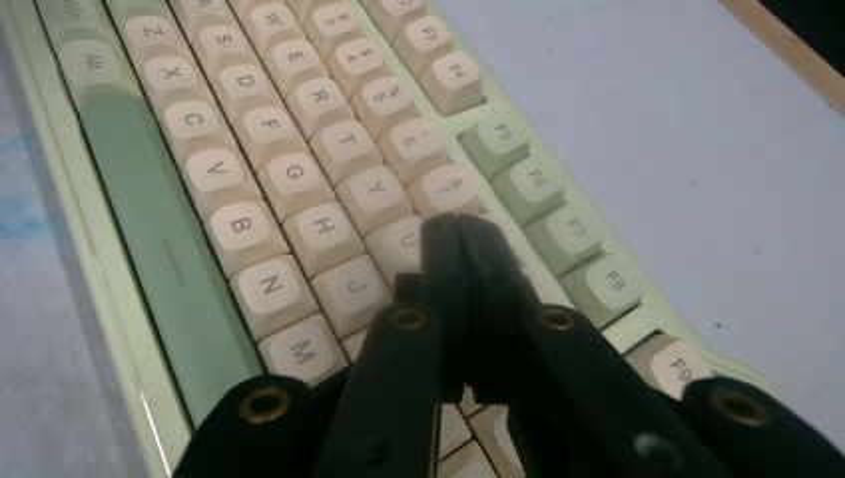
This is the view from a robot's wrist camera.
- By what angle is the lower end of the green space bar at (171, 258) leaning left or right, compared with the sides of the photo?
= 22 degrees right.
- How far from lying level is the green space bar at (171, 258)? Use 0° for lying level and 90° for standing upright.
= 0 degrees.
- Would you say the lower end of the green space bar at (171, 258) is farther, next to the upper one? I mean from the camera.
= No.
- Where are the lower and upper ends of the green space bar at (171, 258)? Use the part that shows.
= (232, 406) and (105, 94)
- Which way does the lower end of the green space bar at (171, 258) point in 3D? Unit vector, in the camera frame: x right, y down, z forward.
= (0.51, 0.81, -0.30)
